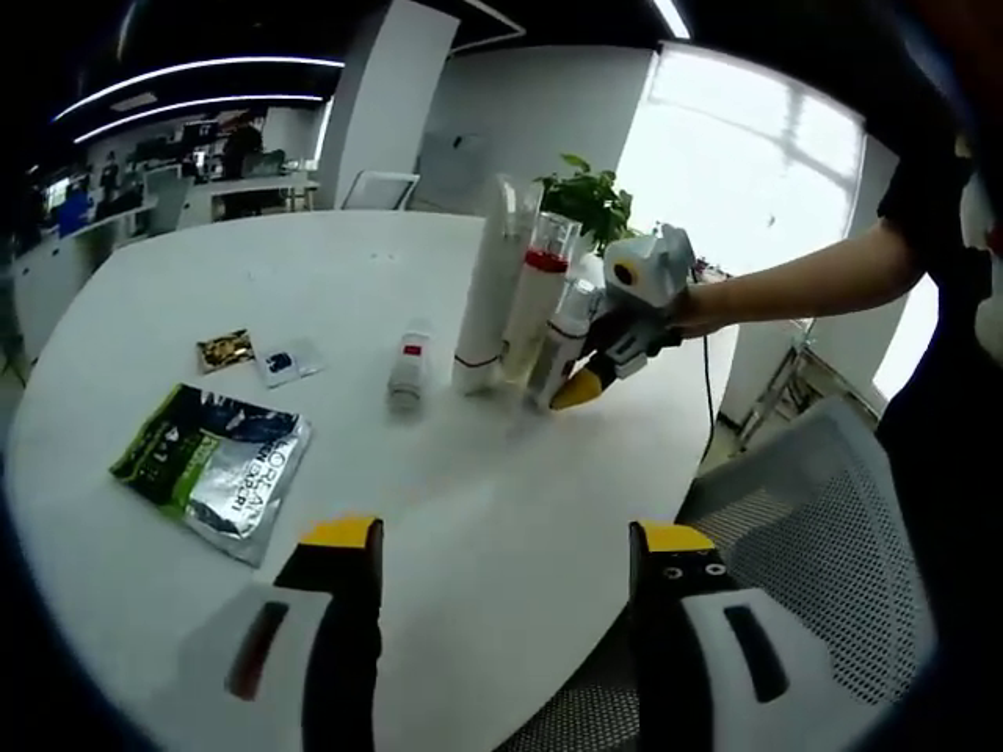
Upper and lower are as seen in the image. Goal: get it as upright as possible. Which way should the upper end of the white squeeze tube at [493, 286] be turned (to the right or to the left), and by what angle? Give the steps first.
Ends: upper [520, 179]; lower [469, 394]
Axis, lower to upper (right, down, forward): (0.22, -0.82, -0.52)
Up: (0.25, -0.81, -0.53)
Result: turn it right by 2°

